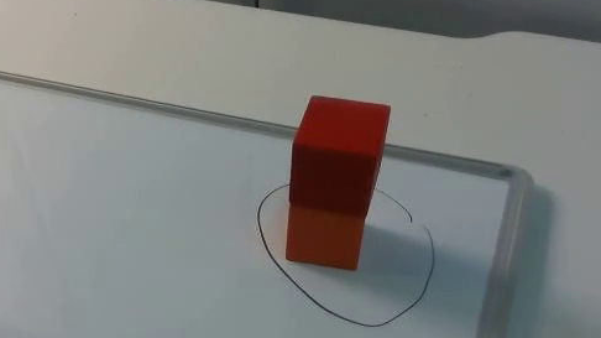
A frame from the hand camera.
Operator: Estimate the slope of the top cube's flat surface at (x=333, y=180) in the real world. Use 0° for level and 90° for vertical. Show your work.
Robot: Normal (right, down, forward): x=-0.17, y=0.62, z=-0.77
Up: x=0.04, y=-0.79, z=-0.61
Result: 88°.
